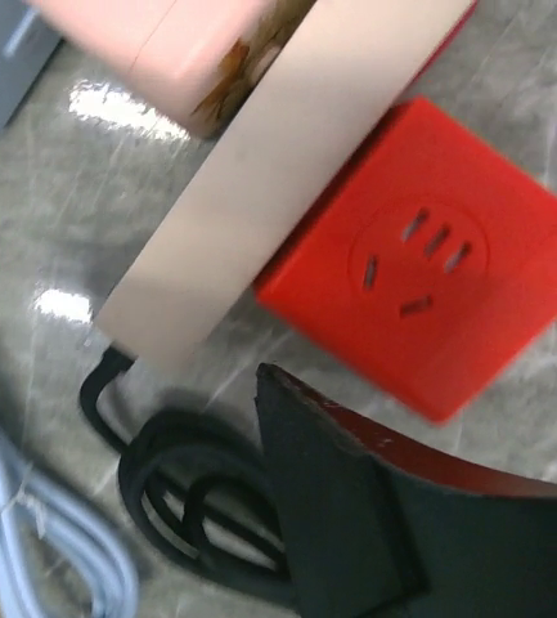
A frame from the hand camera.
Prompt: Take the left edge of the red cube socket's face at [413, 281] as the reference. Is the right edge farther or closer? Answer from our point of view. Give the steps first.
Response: Normal (right, down, forward): (0.08, 0.27, -0.96)
Result: farther

